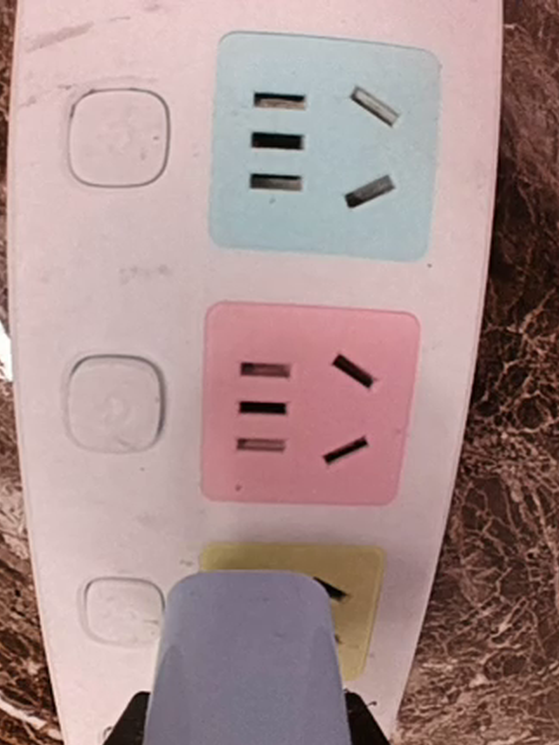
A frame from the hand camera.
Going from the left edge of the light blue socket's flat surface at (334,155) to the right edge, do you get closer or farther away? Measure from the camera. farther away
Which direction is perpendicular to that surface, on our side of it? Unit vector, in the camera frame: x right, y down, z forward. (0.07, 0.26, -0.96)
